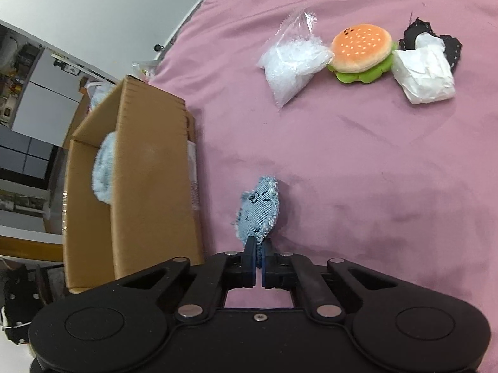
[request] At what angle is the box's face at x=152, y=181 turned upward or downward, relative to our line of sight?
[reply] Up by 19°.
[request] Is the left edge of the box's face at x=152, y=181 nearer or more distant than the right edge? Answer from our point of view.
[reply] Nearer.
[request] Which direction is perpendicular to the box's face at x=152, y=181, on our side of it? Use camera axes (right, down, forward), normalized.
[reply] x=0.77, y=-0.28, z=-0.57
